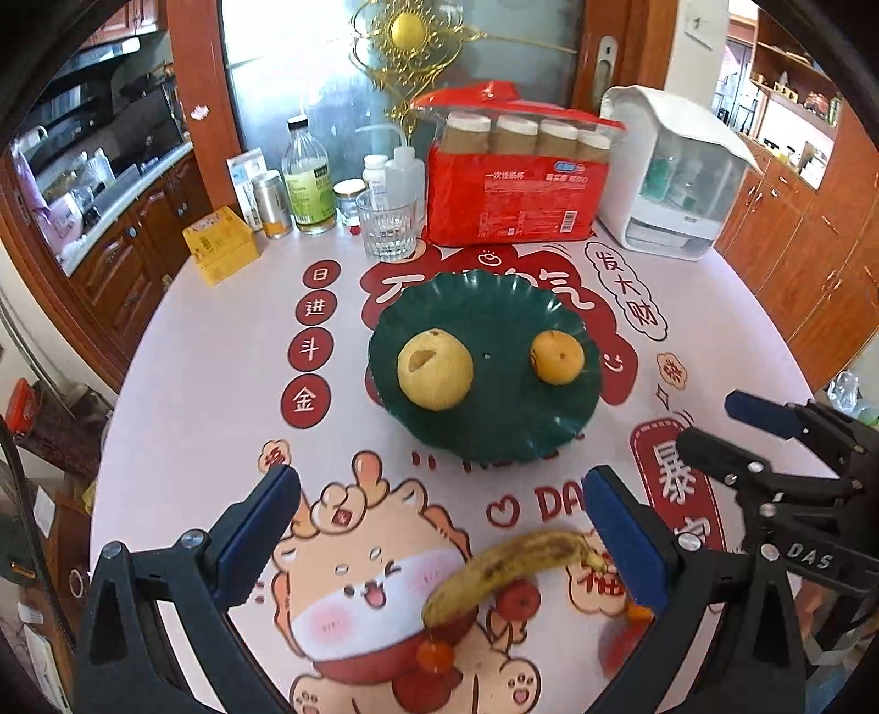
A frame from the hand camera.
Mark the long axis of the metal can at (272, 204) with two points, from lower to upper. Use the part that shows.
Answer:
(280, 237) and (265, 172)
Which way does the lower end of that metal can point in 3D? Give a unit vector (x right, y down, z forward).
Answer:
[-0.02, 0.68, 0.74]
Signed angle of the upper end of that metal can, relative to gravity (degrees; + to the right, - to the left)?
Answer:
2
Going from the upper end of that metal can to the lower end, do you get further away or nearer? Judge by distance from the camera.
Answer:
further away
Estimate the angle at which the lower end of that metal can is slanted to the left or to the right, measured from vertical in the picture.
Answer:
13° to the right
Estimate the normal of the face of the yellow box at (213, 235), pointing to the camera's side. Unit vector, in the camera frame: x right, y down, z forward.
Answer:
[0.04, -0.61, -0.79]
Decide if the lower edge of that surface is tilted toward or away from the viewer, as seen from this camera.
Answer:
toward the viewer
